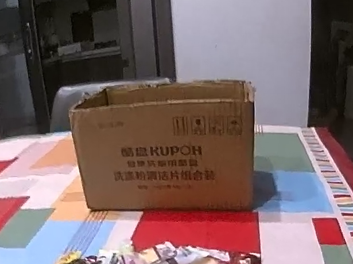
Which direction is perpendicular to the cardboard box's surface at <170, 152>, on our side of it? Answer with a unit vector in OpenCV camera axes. (-0.16, 0.33, -0.93)
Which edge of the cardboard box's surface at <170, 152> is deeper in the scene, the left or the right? The left edge
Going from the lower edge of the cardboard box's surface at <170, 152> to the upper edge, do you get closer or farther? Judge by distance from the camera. Closer
